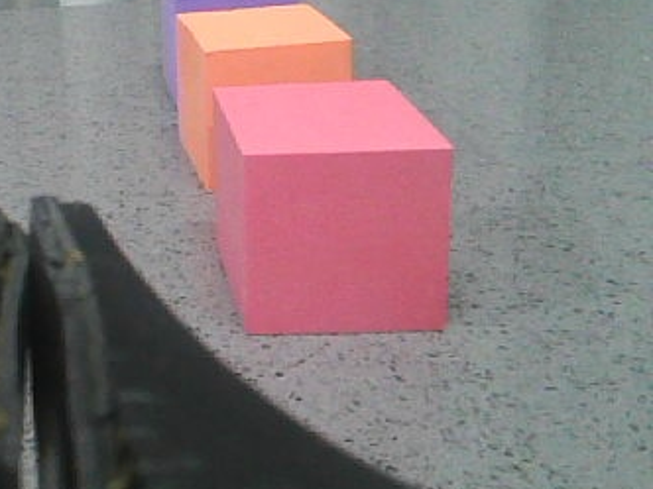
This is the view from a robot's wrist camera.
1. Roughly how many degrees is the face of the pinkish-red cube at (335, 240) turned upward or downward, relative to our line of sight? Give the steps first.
Normal (right, down, forward): [0.20, 0.46, -0.86]
Result: 28° downward
